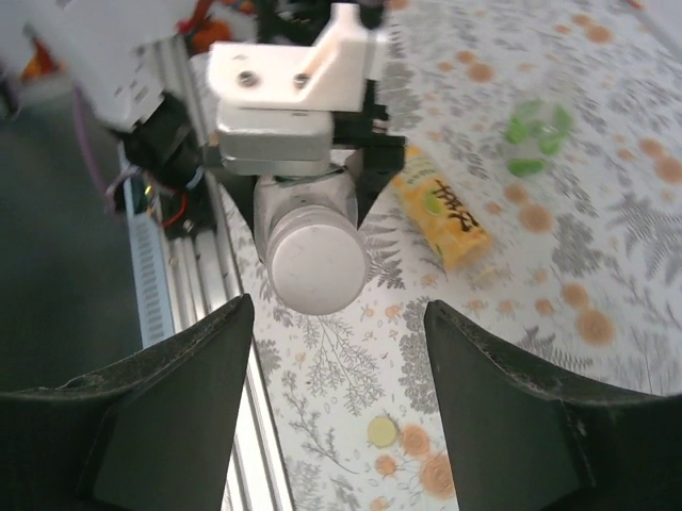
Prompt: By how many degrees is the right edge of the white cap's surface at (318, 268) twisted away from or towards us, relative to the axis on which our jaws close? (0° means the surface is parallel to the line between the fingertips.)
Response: away from us by 8 deg

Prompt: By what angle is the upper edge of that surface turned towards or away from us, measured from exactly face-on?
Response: towards us by 17 deg

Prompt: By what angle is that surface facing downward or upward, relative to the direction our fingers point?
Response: upward by 34 deg

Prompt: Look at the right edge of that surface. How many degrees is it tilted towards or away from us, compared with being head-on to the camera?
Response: away from us by 5 deg

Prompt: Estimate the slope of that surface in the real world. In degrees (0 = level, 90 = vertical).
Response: 42 deg

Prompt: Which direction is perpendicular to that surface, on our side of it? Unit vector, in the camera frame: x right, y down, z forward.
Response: (0.14, 0.27, -0.95)

